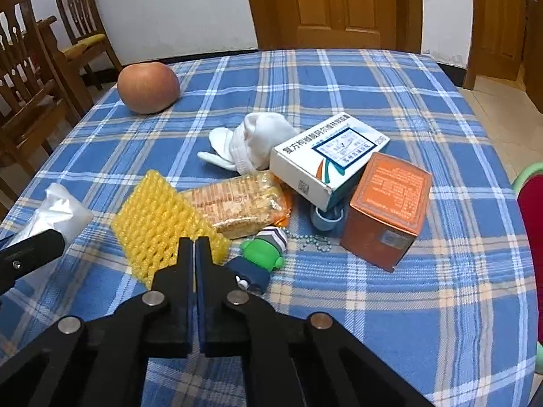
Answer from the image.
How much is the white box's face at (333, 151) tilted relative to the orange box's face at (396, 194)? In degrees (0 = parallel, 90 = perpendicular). 13 degrees.
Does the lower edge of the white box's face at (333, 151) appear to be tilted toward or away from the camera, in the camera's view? Toward the camera.
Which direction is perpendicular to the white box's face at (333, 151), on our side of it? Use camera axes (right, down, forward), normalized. x=0.10, y=-0.68, z=-0.73
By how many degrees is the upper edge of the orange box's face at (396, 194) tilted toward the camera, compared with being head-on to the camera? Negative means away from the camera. -40
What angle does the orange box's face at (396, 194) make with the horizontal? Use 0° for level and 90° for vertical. 1 degree.
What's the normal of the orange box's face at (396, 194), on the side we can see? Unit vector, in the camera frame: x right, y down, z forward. x=-0.09, y=-0.59, z=-0.80
